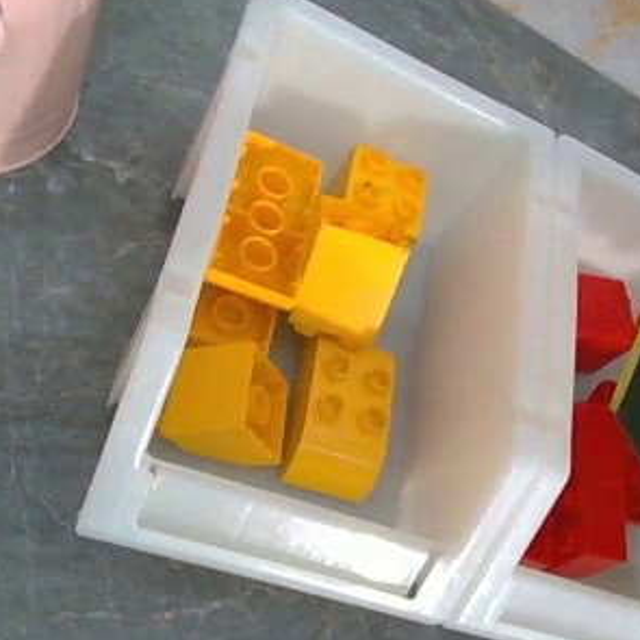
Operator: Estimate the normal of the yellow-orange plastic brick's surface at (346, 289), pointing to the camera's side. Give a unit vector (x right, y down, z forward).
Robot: (0.05, 0.42, -0.91)
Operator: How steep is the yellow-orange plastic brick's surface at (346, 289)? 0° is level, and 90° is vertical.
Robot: 56°
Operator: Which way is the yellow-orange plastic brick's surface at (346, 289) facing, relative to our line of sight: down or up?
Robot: down
